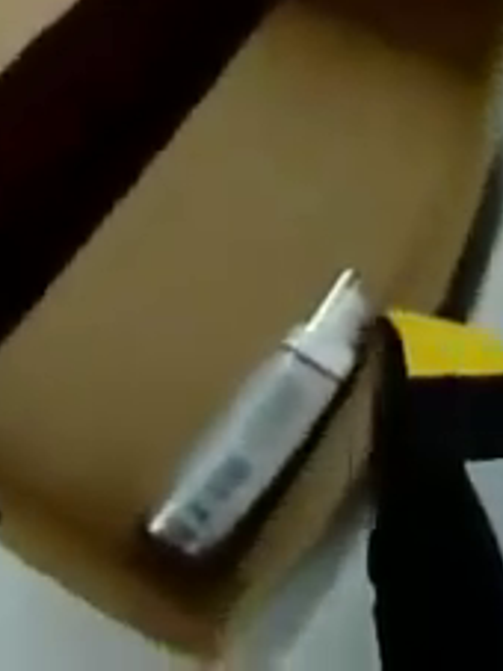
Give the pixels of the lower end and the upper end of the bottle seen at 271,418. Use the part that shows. 162,545 and 366,280
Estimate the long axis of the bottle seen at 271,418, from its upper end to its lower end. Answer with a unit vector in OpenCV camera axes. x=-0.56, y=0.76, z=-0.32
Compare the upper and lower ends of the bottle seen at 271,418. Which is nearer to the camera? Lower
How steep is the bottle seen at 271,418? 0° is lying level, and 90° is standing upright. 2°
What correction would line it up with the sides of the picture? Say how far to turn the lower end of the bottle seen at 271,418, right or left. Turn it 38° right
